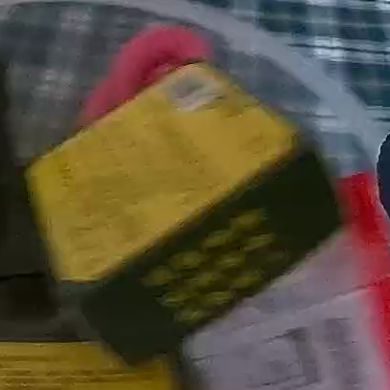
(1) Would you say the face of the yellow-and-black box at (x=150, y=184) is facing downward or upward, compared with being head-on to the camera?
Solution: up
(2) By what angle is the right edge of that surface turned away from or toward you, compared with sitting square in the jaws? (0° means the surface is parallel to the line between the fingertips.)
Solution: toward by 21 degrees
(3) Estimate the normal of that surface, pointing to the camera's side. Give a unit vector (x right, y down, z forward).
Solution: [-0.29, -0.50, -0.81]
